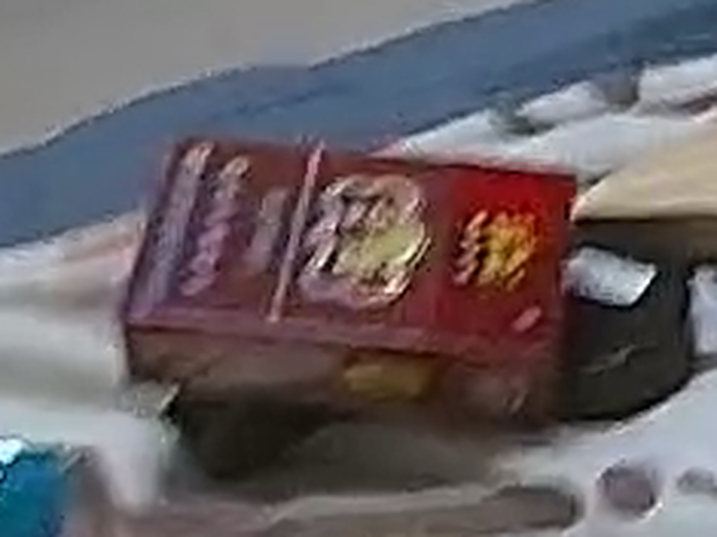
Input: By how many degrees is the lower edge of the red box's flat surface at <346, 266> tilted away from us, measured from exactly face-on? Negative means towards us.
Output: -43
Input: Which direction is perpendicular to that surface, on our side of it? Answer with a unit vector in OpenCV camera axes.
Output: x=-0.02, y=-0.68, z=-0.73
